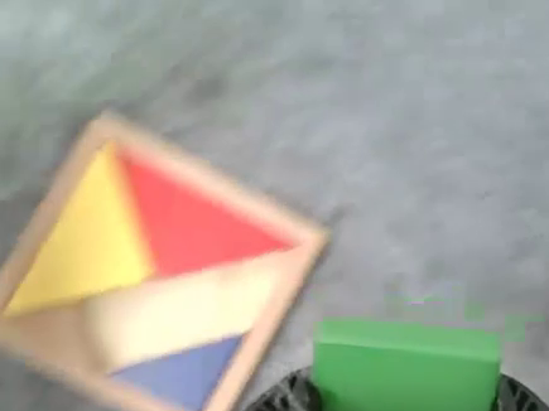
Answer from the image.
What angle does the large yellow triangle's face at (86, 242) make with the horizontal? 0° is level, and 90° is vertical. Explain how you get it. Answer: Normal (right, down, forward): [-0.11, -0.28, -0.95]
Up: [-0.08, -0.24, -0.97]
Result: 3 degrees
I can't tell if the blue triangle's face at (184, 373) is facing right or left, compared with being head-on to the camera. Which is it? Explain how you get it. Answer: Normal (right, down, forward): [-0.07, -0.26, -0.96]
Result: left
